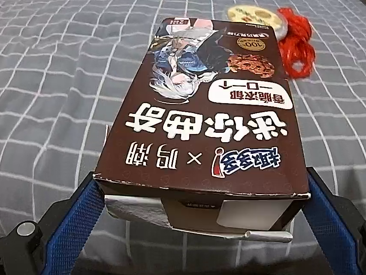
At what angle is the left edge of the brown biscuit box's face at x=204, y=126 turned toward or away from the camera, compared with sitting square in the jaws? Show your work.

Normal (right, down, forward): [-0.04, -0.64, -0.77]
Line between the fingertips: [1.00, 0.01, -0.05]
Result: 0°

